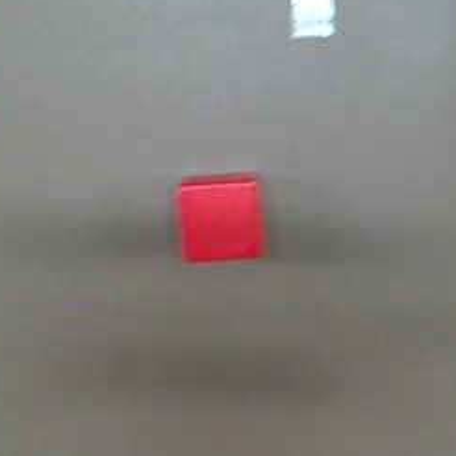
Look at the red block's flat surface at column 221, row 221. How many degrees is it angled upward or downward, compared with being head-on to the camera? 9 degrees downward
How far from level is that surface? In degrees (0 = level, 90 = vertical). 1 degree
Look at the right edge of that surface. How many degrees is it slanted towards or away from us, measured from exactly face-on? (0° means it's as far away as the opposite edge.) 1 degree towards us
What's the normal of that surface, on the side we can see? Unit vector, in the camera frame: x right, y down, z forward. [0.00, 0.17, -0.99]
